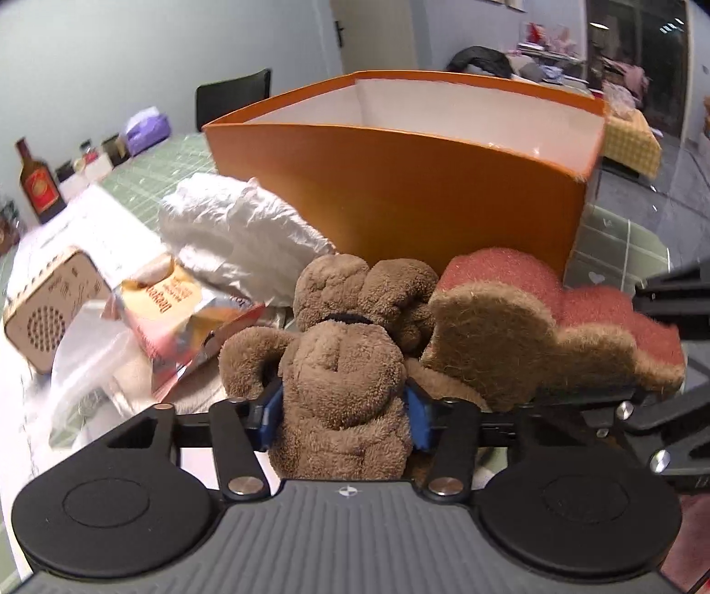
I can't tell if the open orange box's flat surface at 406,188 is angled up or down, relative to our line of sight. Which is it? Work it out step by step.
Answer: Normal (right, down, forward): [-0.62, 0.61, -0.49]
Result: Down.
